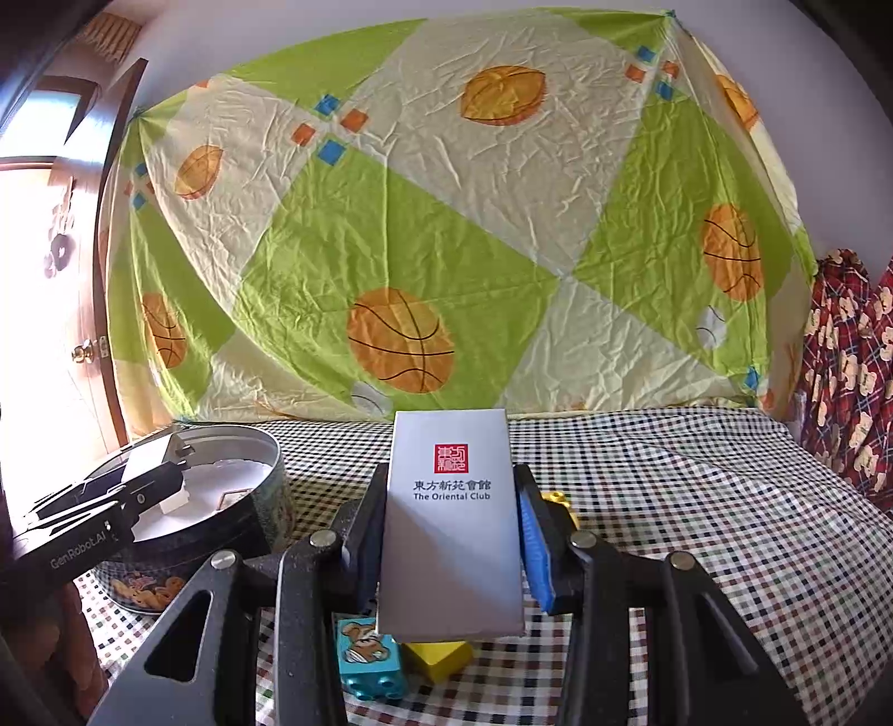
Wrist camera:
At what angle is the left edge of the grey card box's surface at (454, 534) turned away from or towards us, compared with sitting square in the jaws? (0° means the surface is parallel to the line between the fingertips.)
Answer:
Away by 3 deg.
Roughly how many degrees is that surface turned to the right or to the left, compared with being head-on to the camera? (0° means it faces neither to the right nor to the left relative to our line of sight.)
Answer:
Left by 2 deg.
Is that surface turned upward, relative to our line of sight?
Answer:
Yes.
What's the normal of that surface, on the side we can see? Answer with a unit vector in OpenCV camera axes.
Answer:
x=-0.06, y=-0.70, z=-0.72
